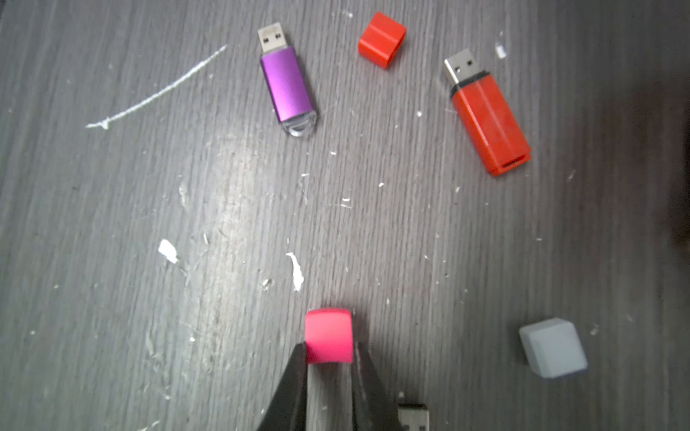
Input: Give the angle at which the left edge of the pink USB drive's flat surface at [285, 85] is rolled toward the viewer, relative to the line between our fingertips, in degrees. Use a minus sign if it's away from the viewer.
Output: -2
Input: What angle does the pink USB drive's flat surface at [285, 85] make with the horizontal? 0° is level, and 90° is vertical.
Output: 1 degree.
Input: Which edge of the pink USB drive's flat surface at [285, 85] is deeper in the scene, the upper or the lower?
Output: The upper edge.
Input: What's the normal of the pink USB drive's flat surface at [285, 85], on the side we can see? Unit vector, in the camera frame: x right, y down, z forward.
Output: x=0.00, y=-0.12, z=-0.99
